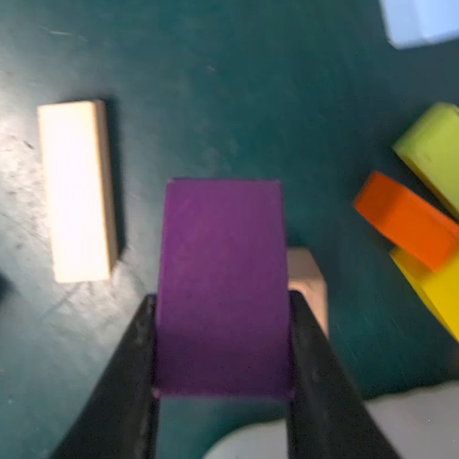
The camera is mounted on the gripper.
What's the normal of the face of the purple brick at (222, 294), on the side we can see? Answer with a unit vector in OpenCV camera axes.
[0.04, -0.15, -0.99]
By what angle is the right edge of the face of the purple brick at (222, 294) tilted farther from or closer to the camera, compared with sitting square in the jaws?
0°
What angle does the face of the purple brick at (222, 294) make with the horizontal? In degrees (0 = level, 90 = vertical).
27°
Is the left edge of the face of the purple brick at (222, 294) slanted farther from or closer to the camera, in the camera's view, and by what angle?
closer to the camera by 1°
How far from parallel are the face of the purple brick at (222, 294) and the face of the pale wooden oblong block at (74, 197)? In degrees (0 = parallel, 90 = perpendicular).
28°
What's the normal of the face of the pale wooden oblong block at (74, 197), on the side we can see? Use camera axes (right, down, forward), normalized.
[0.03, 0.33, -0.94]
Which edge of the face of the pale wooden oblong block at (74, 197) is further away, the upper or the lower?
the lower edge
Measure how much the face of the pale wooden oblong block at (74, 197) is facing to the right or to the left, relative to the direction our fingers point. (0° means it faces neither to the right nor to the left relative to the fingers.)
0°
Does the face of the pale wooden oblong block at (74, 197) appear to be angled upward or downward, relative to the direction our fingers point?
upward
